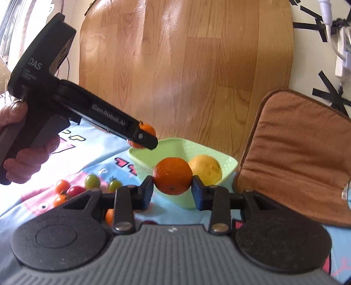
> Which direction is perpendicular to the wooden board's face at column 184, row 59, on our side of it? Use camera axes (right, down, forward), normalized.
(-0.46, 0.33, -0.83)
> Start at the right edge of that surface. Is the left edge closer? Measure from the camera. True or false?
false
